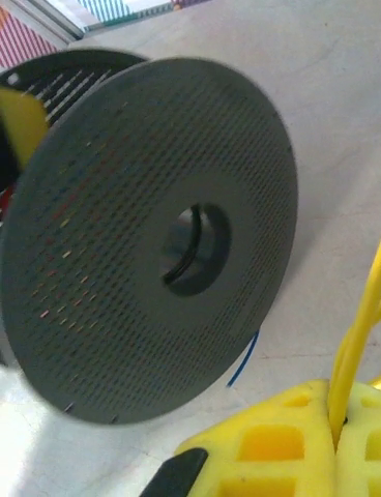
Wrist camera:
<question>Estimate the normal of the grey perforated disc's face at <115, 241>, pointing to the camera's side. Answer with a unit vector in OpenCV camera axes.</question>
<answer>x=0.64, y=0.30, z=-0.71</answer>
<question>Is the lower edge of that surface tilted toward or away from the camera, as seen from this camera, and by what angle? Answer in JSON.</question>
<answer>{"direction": "away", "degrees": 20}</answer>
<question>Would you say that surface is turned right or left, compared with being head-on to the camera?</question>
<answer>right</answer>
